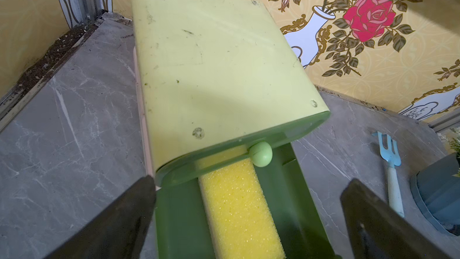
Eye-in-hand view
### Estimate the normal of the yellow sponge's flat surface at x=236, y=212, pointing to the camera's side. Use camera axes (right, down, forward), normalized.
x=0.20, y=-0.31, z=-0.93

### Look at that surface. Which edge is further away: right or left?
right

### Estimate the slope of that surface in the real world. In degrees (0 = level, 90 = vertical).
10 deg

